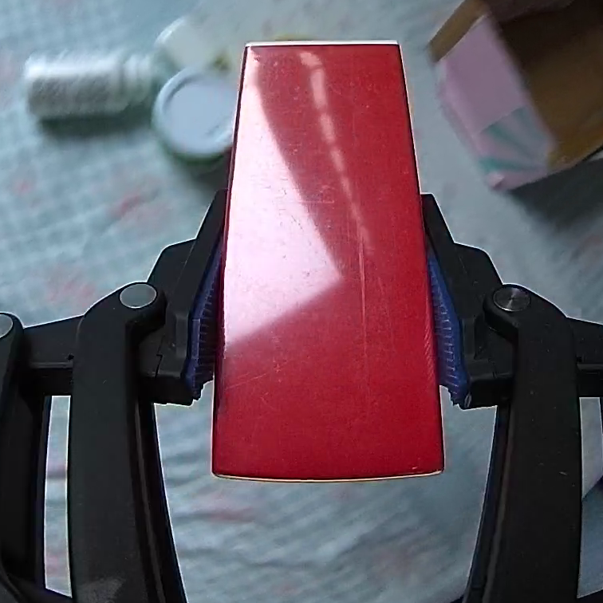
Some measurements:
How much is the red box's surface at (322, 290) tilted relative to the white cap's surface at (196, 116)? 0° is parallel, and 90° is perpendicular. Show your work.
Normal (right, down, forward): [-0.04, -0.21, -0.98]
Other normal: [0.25, 0.01, -0.97]
Result: 21°
